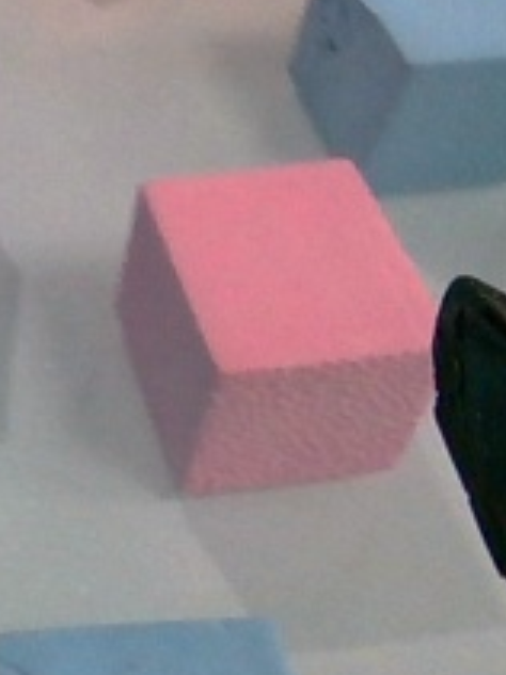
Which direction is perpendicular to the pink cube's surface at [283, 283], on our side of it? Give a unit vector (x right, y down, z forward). [0.15, -0.56, -0.81]
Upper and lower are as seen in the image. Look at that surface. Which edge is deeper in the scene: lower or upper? upper
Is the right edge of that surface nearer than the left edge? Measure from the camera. no
